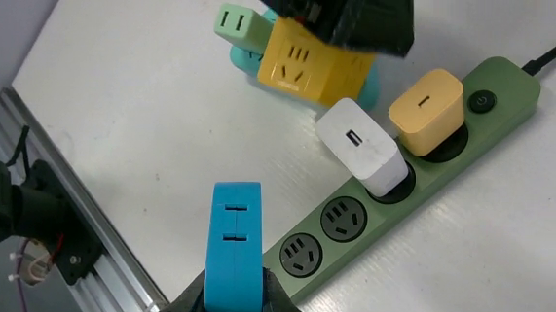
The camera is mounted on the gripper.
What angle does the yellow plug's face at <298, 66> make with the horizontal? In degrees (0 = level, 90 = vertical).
18 degrees
